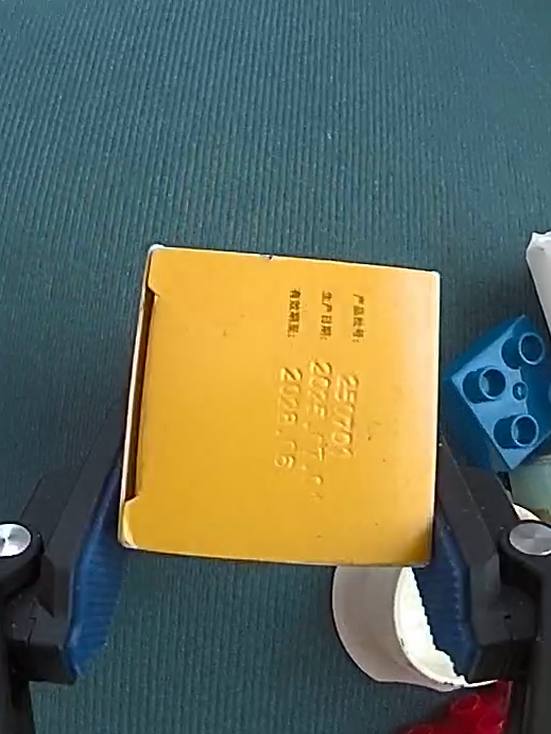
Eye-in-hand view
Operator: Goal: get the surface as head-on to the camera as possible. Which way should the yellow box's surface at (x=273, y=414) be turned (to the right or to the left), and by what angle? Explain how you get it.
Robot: Normal (right, down, forward): (0.07, -0.12, -0.99)
Result: turn it 4 deg left
